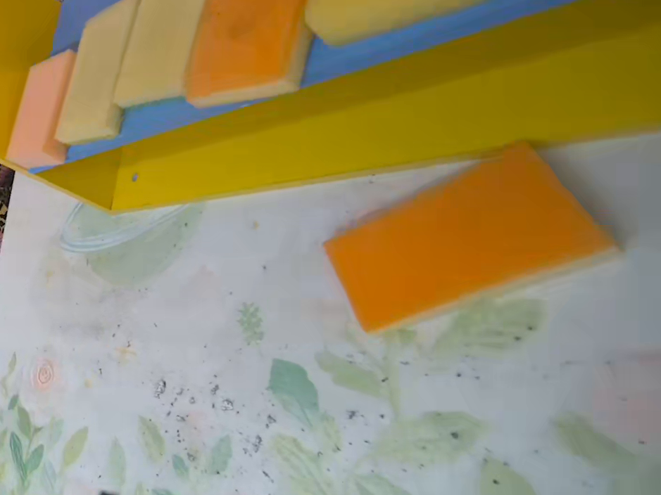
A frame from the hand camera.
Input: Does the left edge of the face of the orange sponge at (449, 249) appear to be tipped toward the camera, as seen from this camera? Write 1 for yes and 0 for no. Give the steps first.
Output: Normal (right, down, forward): (-0.42, -0.27, -0.87)
Result: 0
